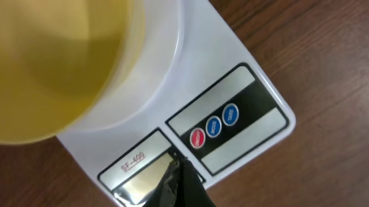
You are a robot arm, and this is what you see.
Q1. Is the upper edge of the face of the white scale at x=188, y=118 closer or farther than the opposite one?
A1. closer

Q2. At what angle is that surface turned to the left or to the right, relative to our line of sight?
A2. to the left by 4°

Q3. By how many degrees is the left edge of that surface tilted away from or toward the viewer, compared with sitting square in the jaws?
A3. away from the viewer by 5°

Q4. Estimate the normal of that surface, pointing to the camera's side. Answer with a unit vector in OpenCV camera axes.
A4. x=-0.09, y=0.20, z=-0.98

